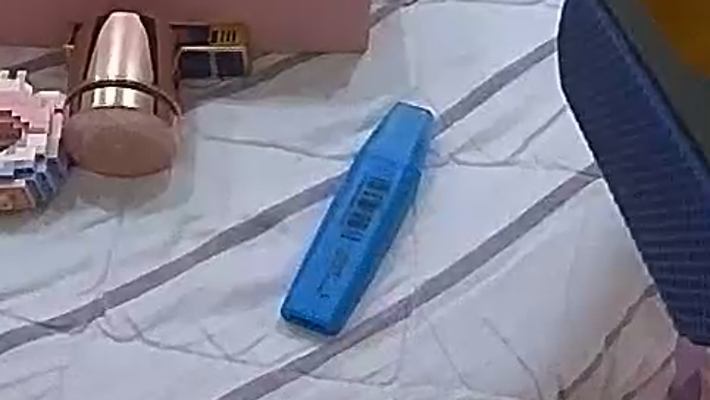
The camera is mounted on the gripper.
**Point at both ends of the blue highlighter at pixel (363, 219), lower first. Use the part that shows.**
(307, 332) and (416, 104)

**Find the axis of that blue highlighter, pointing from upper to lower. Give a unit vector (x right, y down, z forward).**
x=-0.36, y=0.79, z=-0.49

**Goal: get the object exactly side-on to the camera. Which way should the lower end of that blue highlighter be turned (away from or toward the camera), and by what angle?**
turn it 29 deg away from the camera

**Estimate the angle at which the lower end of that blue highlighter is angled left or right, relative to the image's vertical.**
26 deg left

